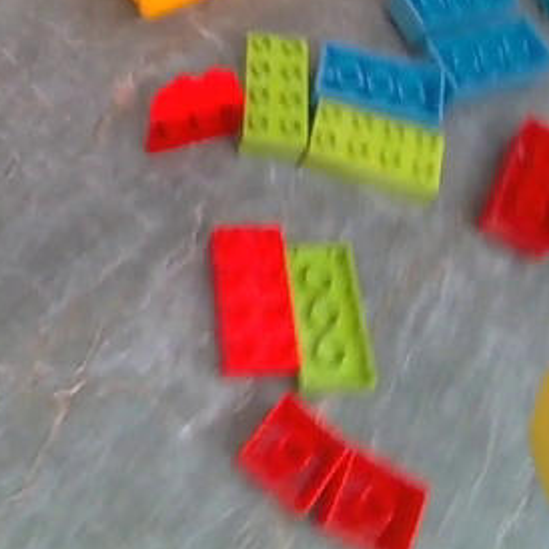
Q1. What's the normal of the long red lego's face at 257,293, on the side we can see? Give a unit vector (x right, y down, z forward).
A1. x=0.24, y=-0.32, z=-0.92

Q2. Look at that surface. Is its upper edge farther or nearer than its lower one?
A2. farther

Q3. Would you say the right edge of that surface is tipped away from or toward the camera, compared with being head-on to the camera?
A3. away from the camera

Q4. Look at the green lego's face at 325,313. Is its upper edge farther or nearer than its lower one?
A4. farther

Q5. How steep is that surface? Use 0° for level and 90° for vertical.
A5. 2 degrees

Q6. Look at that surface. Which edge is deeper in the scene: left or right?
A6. the right edge

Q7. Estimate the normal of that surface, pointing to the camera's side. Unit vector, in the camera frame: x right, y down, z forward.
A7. x=0.24, y=-0.31, z=-0.92

